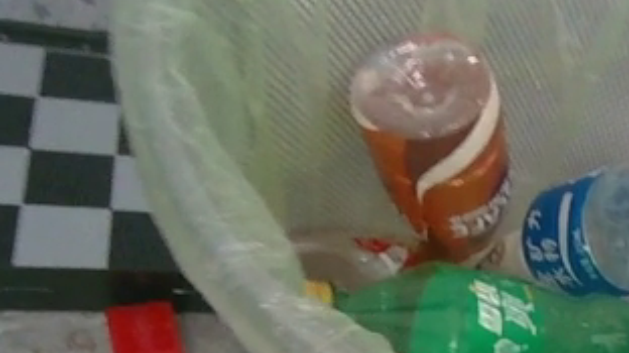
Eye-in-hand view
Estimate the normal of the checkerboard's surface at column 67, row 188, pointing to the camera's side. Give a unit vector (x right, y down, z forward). (0.03, -0.68, -0.73)
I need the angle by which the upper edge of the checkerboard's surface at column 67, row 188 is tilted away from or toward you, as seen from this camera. Away by 42°.
